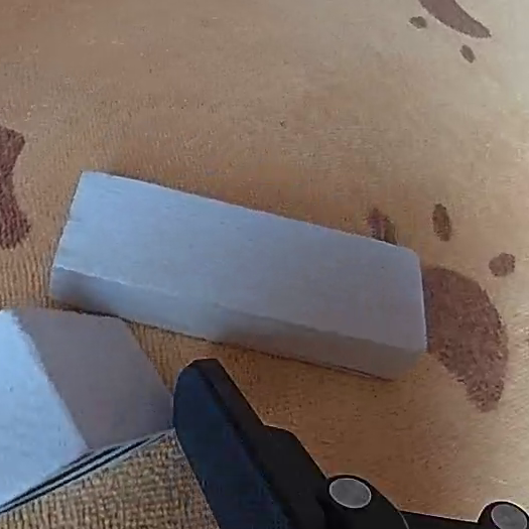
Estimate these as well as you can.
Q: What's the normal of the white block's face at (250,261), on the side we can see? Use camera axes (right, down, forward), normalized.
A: x=0.32, y=-0.53, z=-0.79
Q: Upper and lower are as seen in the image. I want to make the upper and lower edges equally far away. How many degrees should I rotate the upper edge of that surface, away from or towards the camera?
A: turn it 34° towards the camera
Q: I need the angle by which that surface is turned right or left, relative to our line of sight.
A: 21° right
